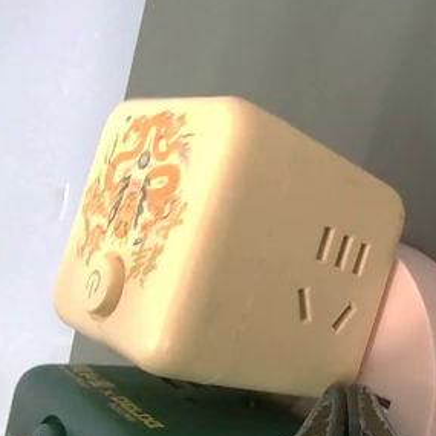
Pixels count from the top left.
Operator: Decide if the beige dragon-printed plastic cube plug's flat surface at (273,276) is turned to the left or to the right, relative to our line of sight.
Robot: to the right
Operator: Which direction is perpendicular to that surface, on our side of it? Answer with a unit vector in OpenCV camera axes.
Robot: x=0.50, y=0.14, z=-0.86
